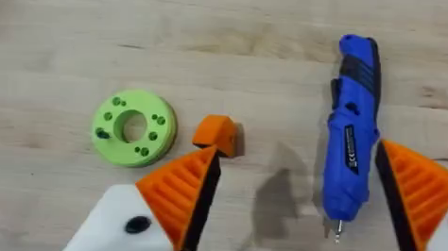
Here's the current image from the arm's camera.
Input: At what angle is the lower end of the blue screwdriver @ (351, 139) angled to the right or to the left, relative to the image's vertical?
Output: 7 degrees to the left
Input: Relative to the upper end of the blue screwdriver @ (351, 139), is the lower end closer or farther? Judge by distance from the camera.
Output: closer
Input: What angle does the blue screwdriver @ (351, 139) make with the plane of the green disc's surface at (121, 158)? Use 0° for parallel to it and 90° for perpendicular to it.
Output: 2 degrees
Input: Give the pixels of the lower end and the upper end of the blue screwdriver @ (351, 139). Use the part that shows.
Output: (337, 242) and (364, 35)
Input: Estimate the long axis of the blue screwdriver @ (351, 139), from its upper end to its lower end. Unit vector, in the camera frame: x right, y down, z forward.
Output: x=-0.22, y=0.95, z=-0.23
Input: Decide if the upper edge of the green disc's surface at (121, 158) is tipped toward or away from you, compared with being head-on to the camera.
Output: away from me
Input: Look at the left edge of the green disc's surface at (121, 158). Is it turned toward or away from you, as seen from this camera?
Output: away from me
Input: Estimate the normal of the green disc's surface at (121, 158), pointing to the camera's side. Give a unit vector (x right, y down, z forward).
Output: x=-0.21, y=-0.24, z=-0.95
